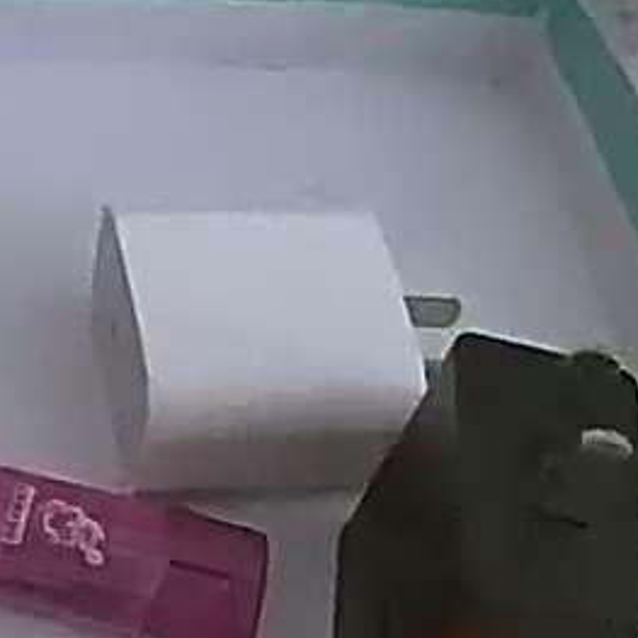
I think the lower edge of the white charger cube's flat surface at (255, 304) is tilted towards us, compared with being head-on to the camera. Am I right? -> yep
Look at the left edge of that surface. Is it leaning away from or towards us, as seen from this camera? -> towards
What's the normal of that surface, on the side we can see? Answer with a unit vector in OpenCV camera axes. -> x=0.26, y=-0.60, z=-0.76
